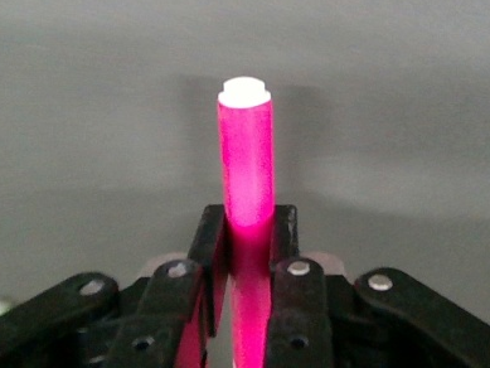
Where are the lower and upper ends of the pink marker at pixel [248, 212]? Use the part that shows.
[252, 367] and [244, 77]

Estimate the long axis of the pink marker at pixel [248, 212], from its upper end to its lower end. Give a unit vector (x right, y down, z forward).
x=0.03, y=0.92, z=0.39

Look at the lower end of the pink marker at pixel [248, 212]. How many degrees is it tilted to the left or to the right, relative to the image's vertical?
Right by 2 degrees

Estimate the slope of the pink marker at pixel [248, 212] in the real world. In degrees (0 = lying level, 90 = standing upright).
3 degrees

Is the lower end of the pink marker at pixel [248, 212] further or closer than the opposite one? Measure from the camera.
Further

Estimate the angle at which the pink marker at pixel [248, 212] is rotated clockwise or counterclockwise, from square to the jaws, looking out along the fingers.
0 degrees

